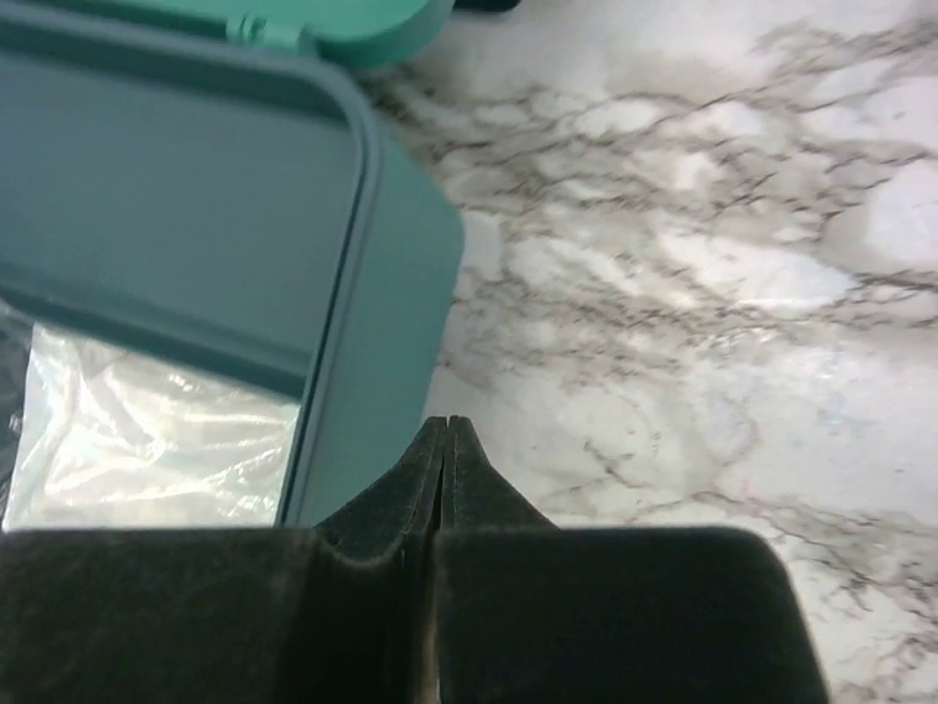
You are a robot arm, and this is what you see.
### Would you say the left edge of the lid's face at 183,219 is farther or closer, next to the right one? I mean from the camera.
farther

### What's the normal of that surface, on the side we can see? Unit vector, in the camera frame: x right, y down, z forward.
(-0.21, 0.05, -0.98)

